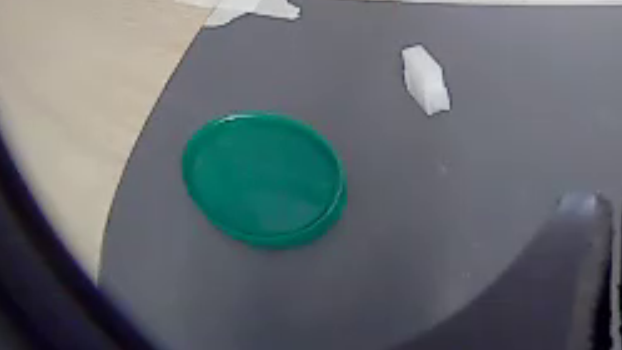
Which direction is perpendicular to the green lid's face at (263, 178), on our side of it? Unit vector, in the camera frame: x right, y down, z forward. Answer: [-0.21, -0.69, -0.70]
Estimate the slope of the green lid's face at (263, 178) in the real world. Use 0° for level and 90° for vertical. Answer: 1 deg
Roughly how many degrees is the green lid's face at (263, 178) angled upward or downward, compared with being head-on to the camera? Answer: up by 45 deg
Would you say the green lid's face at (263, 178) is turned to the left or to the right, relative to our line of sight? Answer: left
